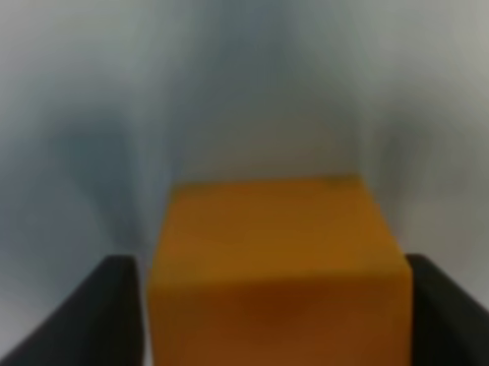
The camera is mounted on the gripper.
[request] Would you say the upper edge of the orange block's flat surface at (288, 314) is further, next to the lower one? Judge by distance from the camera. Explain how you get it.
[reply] Normal (right, down, forward): x=0.06, y=0.22, z=-0.97
Result: No
